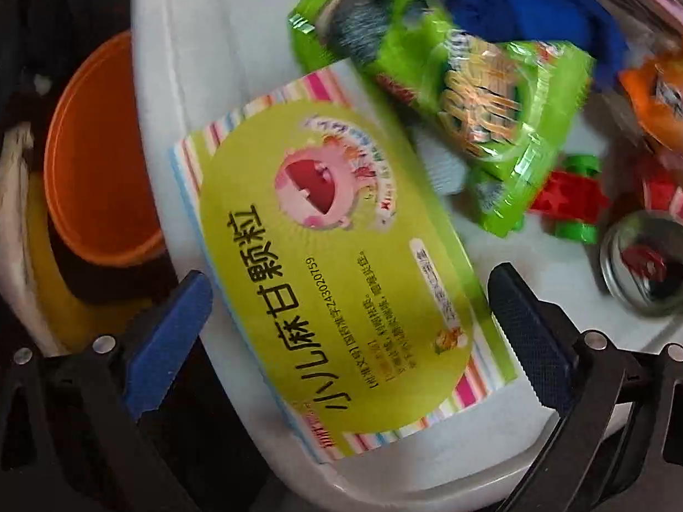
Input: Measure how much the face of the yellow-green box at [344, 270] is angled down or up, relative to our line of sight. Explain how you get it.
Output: Normal (right, down, forward): (-0.08, 0.07, -0.99)
Result: Down by 6°
